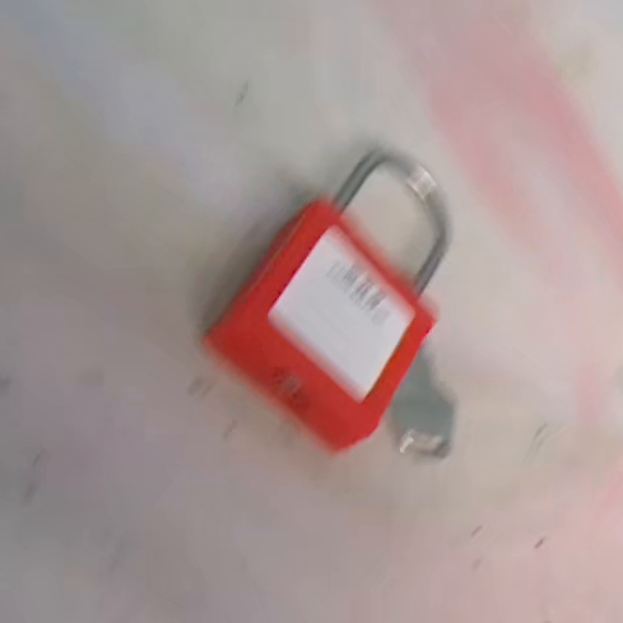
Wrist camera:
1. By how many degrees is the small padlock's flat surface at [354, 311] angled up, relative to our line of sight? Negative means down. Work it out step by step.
Normal (right, down, forward): x=0.49, y=-0.37, z=-0.79
Result: 26
